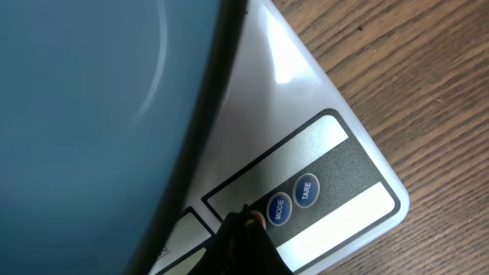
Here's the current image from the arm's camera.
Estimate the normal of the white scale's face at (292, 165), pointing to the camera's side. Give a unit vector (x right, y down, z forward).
x=-0.06, y=0.18, z=-0.98
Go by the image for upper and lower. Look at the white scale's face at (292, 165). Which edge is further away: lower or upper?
Lower.
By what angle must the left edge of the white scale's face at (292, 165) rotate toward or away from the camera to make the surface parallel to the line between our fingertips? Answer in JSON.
{"turn": "toward", "degrees": 3}
